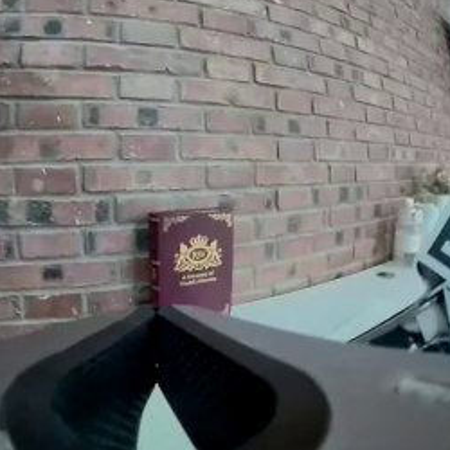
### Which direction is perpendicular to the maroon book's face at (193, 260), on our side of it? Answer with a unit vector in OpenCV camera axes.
x=0.53, y=0.14, z=-0.83

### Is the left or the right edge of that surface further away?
Right.

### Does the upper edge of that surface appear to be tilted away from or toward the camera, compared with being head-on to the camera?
Toward.

